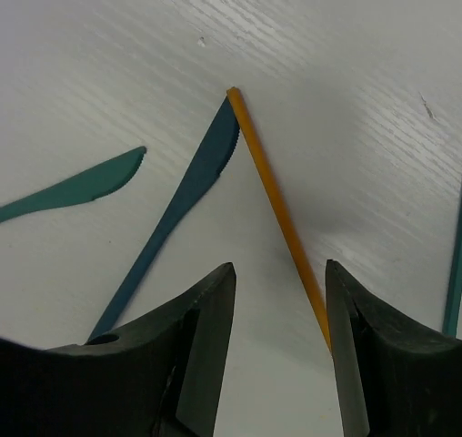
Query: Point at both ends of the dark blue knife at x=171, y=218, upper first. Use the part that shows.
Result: x=242, y=109 and x=93, y=340
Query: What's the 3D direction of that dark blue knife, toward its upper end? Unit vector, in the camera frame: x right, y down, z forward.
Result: (0.52, -0.73, -0.44)
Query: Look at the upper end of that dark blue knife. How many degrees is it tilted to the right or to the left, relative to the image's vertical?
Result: Right by 33°.
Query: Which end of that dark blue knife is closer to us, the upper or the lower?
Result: Upper.
